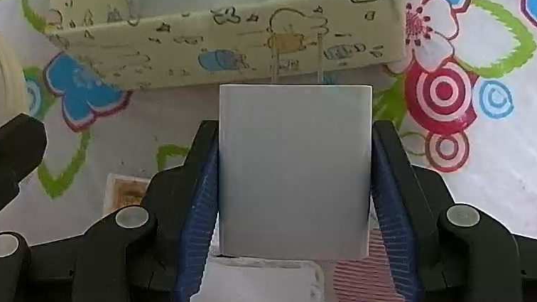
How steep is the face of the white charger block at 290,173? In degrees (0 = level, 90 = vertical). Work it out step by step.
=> Normal (right, down, forward): (-0.14, 0.04, -0.99)
Up: (-0.17, -0.16, -0.97)
Result: 11 degrees.
